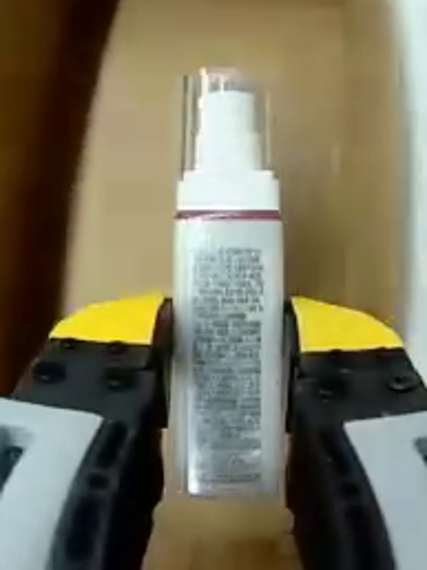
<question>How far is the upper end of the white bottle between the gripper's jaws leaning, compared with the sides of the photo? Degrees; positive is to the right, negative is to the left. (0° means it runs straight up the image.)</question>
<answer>0</answer>
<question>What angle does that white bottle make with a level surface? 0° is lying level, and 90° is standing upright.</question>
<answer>9 degrees</answer>
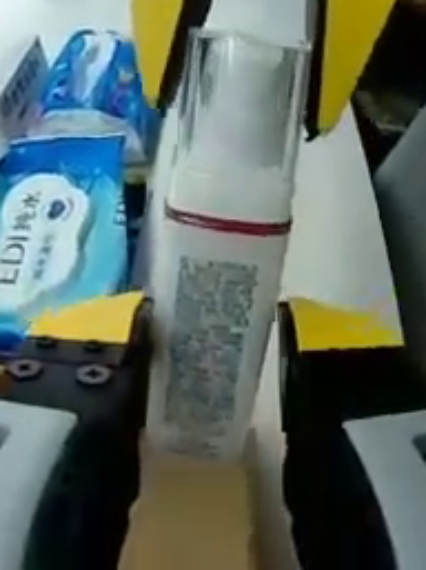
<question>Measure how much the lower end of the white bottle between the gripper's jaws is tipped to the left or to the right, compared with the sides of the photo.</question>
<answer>7 degrees left</answer>
